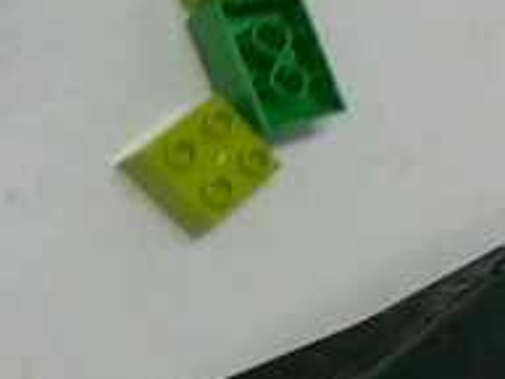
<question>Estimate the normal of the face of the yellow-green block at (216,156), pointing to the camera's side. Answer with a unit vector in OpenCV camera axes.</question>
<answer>[0.35, -0.16, -0.92]</answer>
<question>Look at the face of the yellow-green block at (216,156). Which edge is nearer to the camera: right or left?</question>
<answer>The left edge.</answer>
